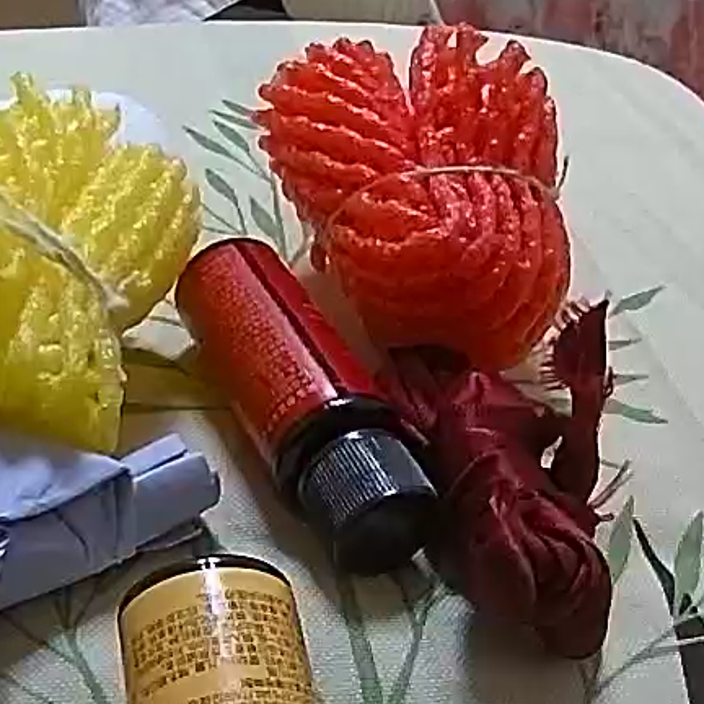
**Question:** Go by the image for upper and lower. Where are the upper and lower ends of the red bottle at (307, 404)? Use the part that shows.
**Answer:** (202, 249) and (410, 561)

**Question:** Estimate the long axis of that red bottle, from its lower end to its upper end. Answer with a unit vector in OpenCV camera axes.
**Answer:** x=-0.46, y=-0.63, z=0.62

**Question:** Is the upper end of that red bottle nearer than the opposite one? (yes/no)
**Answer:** No

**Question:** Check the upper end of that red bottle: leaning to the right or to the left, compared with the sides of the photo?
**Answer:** Left

